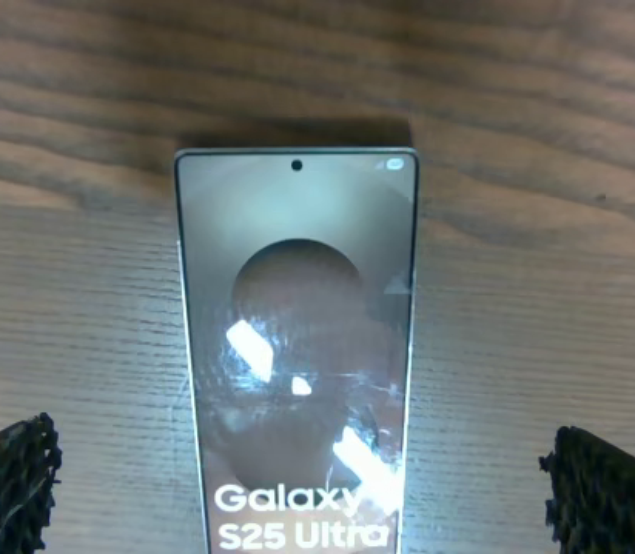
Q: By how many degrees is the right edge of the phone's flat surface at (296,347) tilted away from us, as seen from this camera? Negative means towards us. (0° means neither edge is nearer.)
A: 1
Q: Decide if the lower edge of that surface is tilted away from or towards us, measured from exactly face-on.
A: away
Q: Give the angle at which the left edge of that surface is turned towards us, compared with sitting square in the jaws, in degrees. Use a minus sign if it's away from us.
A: 3
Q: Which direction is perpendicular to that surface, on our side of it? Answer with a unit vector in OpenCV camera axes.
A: x=0.06, y=0.29, z=-0.96
